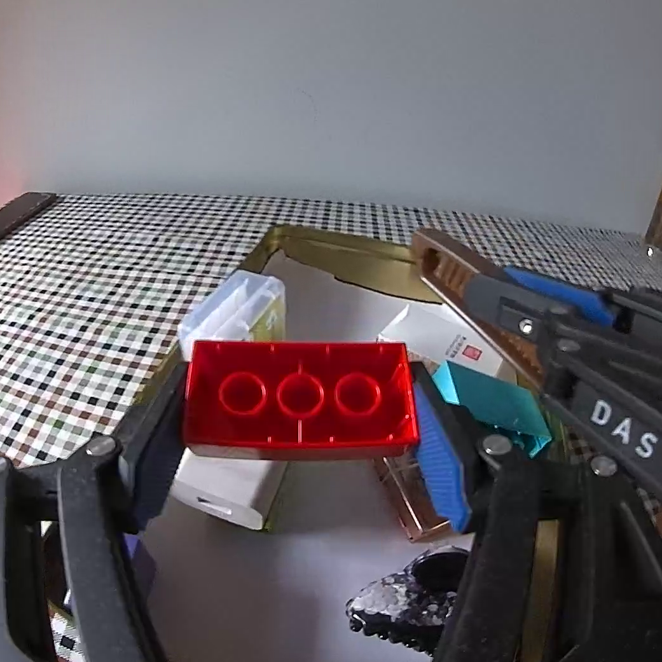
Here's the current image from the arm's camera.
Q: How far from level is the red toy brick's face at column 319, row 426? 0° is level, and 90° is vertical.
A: 25°.
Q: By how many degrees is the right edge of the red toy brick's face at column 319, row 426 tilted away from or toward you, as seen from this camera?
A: Away from me by 7°.
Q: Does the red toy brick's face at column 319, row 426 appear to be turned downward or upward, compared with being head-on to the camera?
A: Upward.
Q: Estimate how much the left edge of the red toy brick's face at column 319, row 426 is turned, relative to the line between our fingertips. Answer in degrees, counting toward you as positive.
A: 3
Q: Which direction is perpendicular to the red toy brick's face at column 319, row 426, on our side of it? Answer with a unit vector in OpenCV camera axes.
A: [0.15, -0.41, -0.90]
